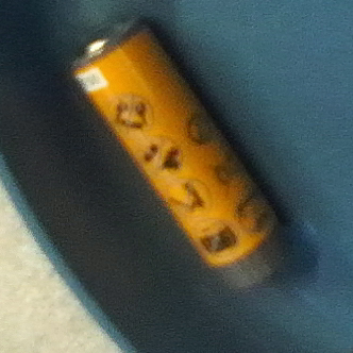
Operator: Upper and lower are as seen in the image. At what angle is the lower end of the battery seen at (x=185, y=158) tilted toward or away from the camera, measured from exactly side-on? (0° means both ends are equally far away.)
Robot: 17° away from the camera
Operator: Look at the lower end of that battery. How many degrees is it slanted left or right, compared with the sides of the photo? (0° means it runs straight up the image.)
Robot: 35° right
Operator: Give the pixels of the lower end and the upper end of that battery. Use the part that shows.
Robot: (x=269, y=277) and (x=100, y=38)
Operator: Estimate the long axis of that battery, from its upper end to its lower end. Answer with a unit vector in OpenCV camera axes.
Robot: x=0.55, y=0.78, z=0.30
